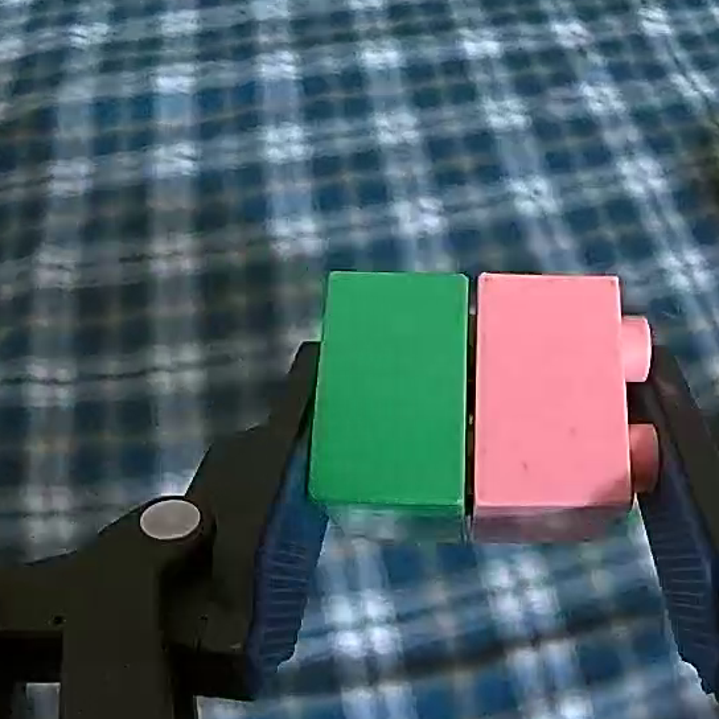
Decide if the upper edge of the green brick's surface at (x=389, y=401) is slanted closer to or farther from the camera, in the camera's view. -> farther
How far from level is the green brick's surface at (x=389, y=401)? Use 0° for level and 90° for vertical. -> 8 degrees
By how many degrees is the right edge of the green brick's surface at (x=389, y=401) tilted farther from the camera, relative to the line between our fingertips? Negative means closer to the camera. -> -1
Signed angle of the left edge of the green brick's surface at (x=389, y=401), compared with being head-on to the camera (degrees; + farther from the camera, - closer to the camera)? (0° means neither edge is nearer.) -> 6
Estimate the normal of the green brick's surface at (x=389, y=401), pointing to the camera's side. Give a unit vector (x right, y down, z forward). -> (-0.13, -0.39, -0.91)
